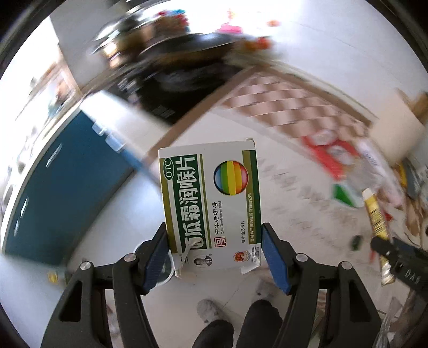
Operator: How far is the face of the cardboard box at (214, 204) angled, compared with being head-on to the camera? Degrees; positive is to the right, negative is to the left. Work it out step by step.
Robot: Normal (right, down, forward): [0.03, 0.00, -1.00]
Result: 2
